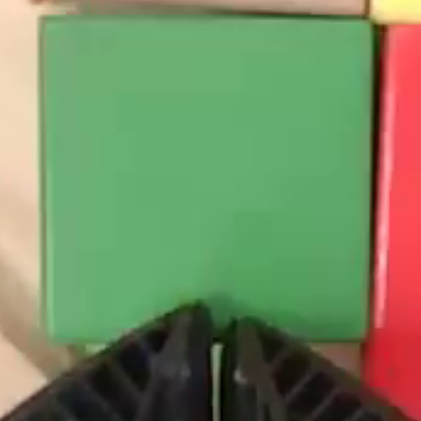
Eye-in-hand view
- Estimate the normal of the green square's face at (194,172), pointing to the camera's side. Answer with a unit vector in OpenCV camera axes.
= x=-0.05, y=0.13, z=-0.99
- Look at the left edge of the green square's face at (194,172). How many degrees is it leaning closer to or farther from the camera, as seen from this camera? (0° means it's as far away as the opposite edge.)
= Farther from the camera by 4 degrees.
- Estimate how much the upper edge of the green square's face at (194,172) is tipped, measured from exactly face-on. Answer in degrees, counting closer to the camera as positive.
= 5
